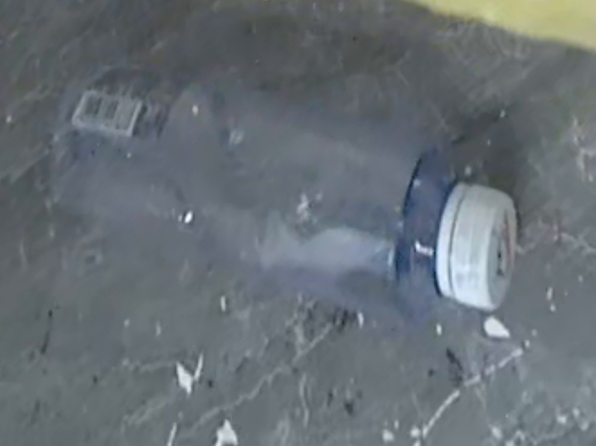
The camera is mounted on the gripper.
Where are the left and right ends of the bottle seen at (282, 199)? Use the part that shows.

(55, 136) and (513, 262)

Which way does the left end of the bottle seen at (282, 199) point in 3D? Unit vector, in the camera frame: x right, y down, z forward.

(-0.89, -0.21, 0.40)

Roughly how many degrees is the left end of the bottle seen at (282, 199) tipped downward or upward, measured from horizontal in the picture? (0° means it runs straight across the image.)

15° upward.

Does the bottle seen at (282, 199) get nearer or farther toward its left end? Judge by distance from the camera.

Farther.

